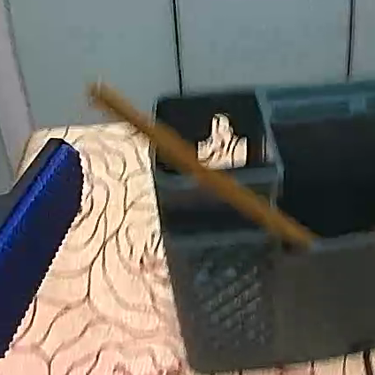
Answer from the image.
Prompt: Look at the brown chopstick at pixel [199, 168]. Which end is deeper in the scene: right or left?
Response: right

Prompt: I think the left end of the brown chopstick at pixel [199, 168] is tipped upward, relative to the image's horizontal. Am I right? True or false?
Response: true

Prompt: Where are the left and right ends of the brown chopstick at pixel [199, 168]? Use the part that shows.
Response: [92, 84] and [311, 247]

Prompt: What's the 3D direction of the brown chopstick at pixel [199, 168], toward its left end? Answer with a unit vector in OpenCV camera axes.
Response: (-0.58, -0.40, -0.71)

